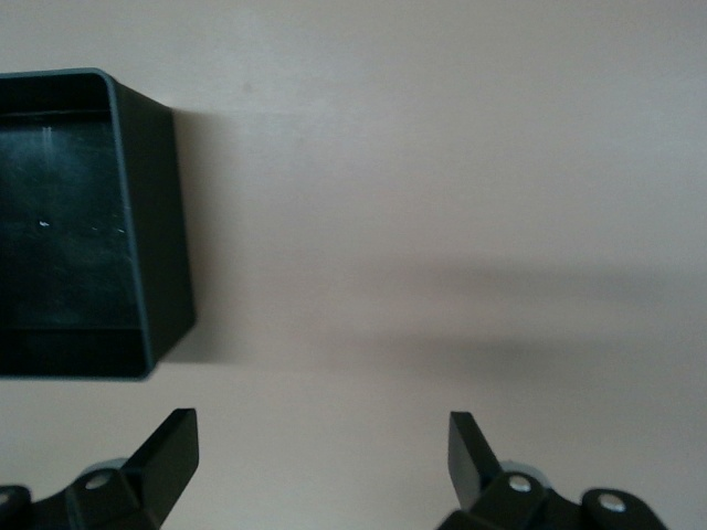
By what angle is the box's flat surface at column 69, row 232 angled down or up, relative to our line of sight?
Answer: down by 10°
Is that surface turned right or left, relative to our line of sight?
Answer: left
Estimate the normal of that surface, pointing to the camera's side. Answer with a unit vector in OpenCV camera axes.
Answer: x=-0.10, y=0.19, z=-0.98
